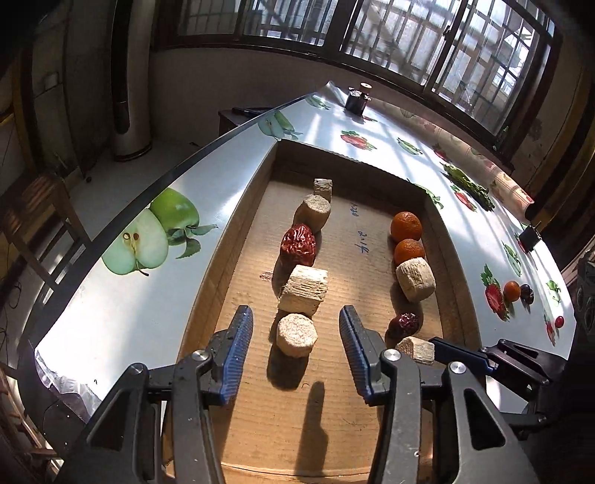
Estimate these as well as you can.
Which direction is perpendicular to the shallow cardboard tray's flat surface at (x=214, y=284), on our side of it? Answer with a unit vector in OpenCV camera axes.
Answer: (0.99, 0.11, -0.05)
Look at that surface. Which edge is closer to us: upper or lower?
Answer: The upper edge
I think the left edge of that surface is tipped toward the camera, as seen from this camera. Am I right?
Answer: Yes
